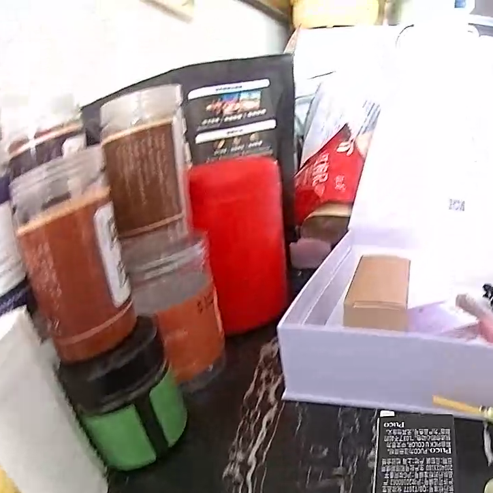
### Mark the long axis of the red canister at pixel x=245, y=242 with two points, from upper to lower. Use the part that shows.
x=233, y=156 and x=260, y=327

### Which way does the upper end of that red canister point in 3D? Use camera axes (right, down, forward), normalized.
(-0.18, -0.95, -0.27)

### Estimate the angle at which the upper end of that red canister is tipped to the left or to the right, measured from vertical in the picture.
To the left by 9 degrees.

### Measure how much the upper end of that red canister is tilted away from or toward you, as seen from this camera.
Toward me by 15 degrees.

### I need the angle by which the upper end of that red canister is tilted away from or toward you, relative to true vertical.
Away from me by 2 degrees.

